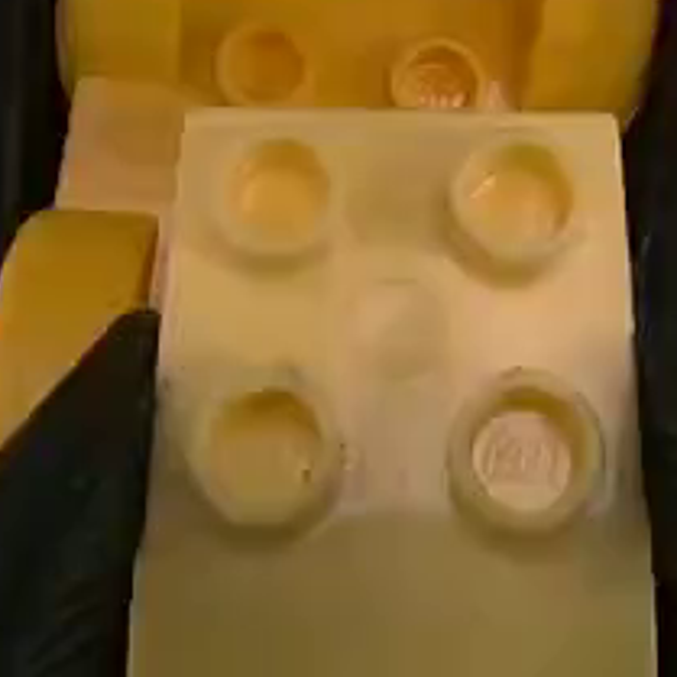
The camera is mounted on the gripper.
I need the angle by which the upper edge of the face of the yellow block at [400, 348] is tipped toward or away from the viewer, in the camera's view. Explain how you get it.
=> Normal (right, down, forward): [-0.03, -0.20, -0.98]
Result: Away by 11°
